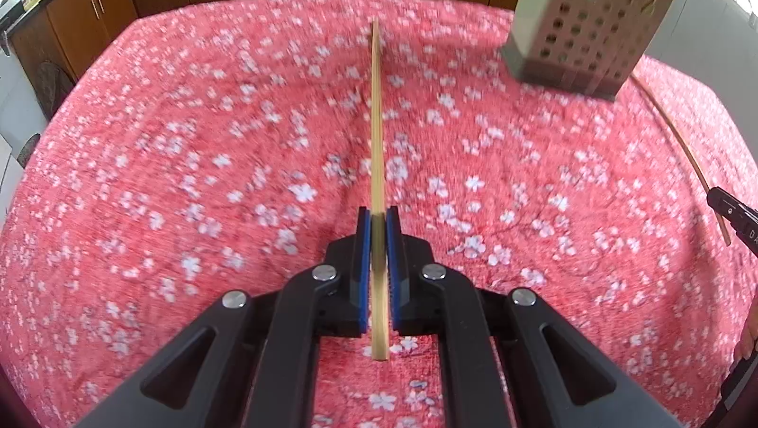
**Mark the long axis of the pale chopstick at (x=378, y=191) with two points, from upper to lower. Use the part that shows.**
(x=375, y=20) and (x=381, y=360)

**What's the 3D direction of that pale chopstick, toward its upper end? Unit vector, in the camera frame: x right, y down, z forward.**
[-0.02, -0.86, 0.52]

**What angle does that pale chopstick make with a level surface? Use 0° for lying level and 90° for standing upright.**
6°.

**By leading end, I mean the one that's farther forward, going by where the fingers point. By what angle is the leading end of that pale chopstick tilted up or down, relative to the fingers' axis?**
30° up.

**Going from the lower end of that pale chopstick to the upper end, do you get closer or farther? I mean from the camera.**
Farther.

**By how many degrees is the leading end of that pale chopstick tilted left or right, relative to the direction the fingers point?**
1° left.

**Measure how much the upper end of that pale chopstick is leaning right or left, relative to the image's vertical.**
1° left.

